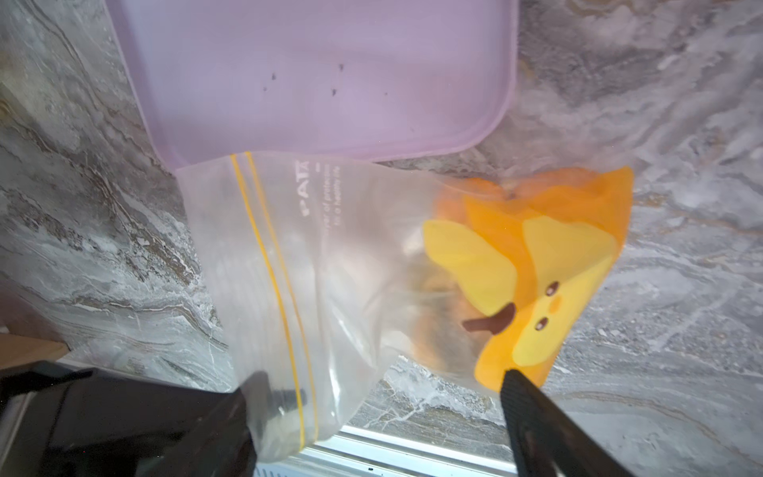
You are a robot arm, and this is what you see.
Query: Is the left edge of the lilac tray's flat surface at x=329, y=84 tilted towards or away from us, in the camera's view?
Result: away
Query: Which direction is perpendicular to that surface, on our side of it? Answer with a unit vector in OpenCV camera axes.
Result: x=-0.27, y=0.33, z=-0.90
